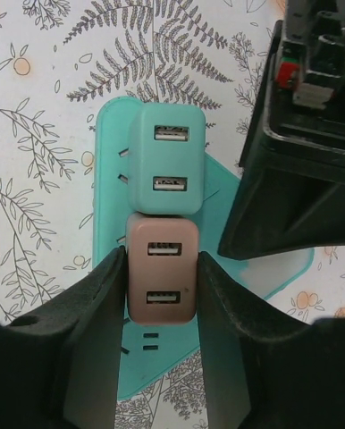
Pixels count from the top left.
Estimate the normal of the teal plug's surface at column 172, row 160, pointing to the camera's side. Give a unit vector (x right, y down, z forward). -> (0.12, -0.05, -0.99)
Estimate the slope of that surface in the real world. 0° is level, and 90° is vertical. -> 17°
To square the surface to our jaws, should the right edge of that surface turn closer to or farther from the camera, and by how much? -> Turn it 6° closer to the camera
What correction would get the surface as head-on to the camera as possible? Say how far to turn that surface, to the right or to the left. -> Turn it 7° to the left
